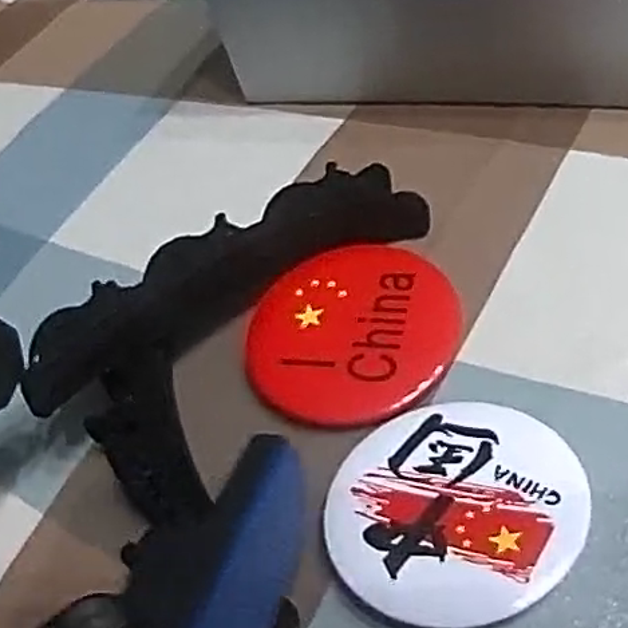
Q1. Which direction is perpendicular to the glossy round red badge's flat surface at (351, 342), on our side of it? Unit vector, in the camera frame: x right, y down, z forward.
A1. x=-0.25, y=-0.59, z=-0.77

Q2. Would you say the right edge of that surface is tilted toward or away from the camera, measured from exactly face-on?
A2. toward the camera

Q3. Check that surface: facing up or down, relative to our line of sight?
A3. up

